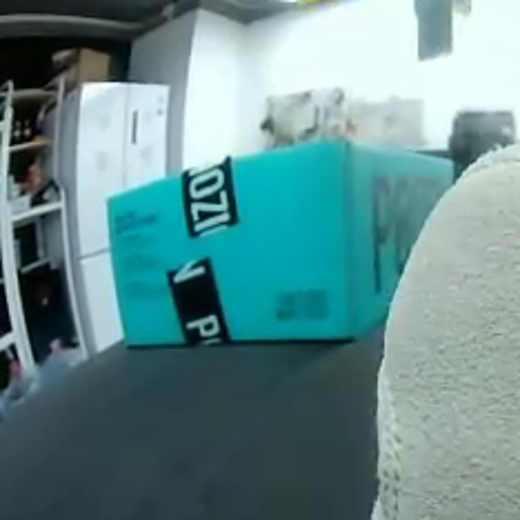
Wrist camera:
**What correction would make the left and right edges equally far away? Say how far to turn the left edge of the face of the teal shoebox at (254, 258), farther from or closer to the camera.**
Turn it closer to the camera by 33°

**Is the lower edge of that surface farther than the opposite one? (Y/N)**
Y

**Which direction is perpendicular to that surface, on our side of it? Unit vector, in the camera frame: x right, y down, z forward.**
(-0.53, 0.18, -0.83)

